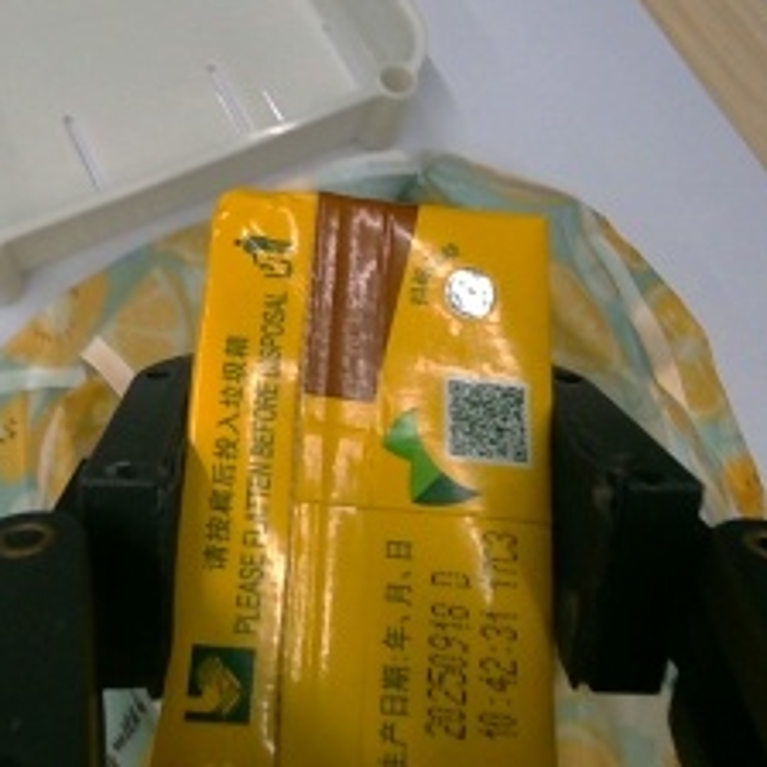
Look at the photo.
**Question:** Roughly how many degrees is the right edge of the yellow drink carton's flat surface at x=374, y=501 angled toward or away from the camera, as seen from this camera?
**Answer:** 8° away.

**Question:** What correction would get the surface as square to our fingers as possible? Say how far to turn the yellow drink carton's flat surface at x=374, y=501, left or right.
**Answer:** Turn it 1° left.

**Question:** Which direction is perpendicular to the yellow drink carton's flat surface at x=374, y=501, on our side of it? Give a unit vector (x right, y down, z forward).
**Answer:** [0.15, -0.29, -0.95]

